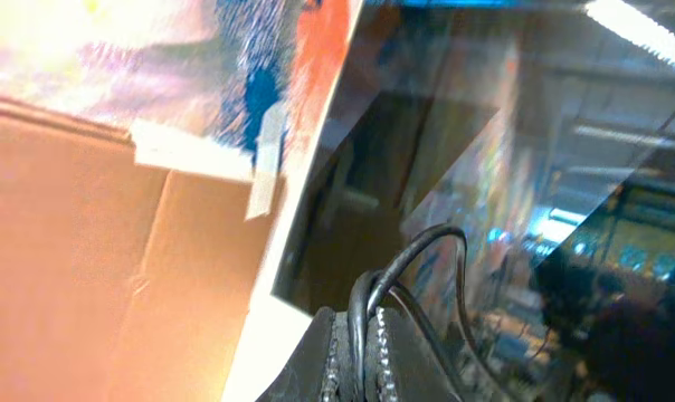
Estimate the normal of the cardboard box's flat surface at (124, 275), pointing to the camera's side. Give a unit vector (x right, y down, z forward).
x=0.80, y=0.25, z=-0.55
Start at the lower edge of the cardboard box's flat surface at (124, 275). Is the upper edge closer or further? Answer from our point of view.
closer
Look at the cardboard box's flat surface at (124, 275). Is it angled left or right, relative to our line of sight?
right
